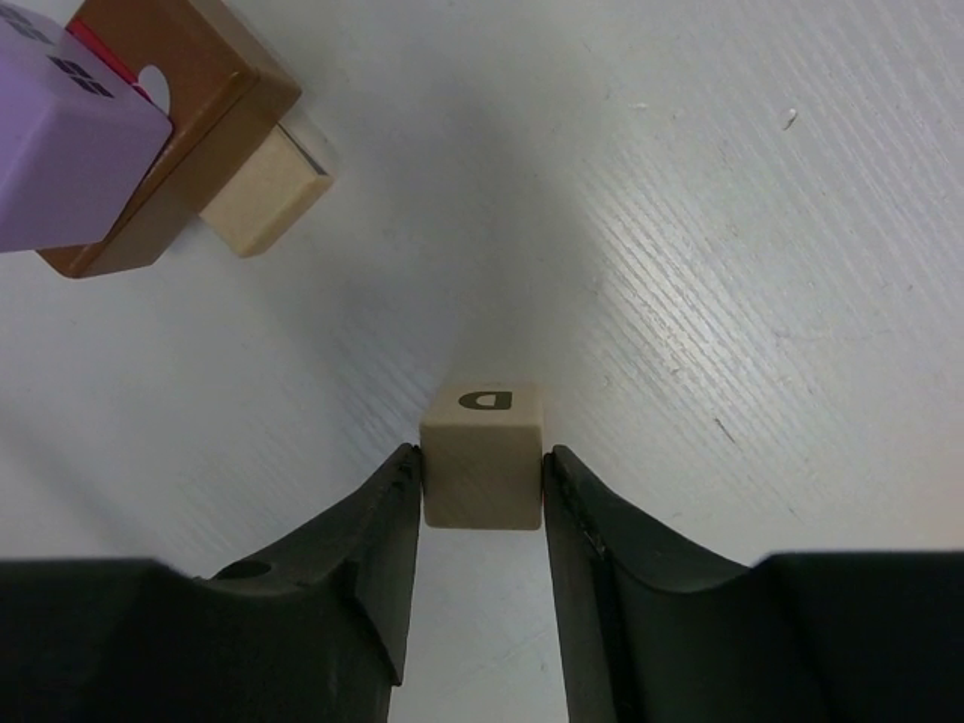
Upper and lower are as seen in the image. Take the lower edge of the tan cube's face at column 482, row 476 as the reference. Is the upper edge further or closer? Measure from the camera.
closer

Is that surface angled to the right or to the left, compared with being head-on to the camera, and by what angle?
8° to the left

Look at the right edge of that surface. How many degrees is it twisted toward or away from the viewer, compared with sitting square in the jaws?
7° toward the viewer

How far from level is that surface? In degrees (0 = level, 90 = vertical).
3°

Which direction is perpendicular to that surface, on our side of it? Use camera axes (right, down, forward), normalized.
x=-0.12, y=0.30, z=-0.95

